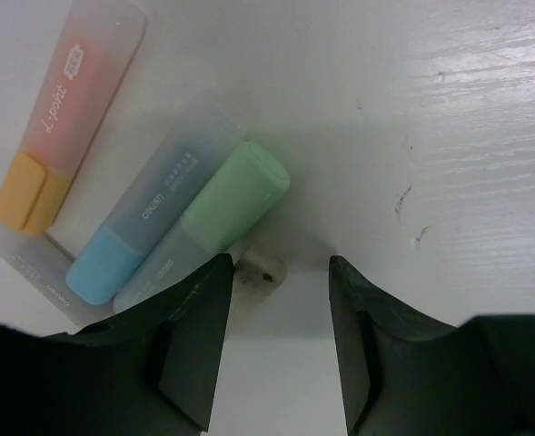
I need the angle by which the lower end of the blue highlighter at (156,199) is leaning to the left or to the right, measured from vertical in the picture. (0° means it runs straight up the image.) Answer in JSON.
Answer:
{"direction": "left", "degrees": 36}
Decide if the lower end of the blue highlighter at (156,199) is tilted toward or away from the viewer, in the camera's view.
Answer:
away
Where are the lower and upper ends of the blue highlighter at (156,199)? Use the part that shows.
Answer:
(82,299) and (223,107)
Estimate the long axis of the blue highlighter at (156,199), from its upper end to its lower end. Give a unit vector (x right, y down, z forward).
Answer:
x=-0.63, y=0.67, z=0.40
